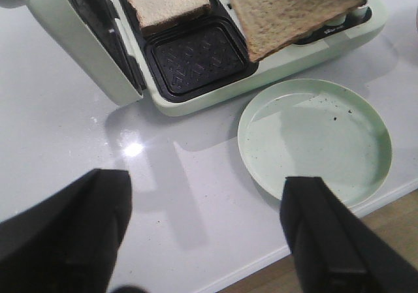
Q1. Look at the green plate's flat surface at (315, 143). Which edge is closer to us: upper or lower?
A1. Lower.

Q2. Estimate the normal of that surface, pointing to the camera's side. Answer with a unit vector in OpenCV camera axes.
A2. x=-0.07, y=-0.44, z=-0.89

